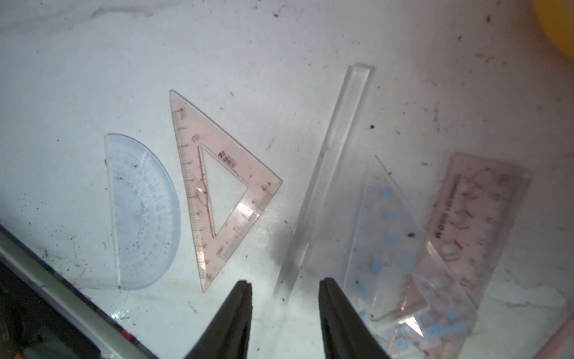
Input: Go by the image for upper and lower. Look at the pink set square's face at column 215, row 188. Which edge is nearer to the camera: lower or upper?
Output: The upper edge
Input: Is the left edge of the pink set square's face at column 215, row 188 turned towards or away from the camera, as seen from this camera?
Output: Away from the camera
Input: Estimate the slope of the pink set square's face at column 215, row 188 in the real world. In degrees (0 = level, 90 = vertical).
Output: 0 deg
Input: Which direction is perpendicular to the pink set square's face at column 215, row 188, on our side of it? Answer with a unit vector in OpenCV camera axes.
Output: (-0.22, 0.13, -0.97)
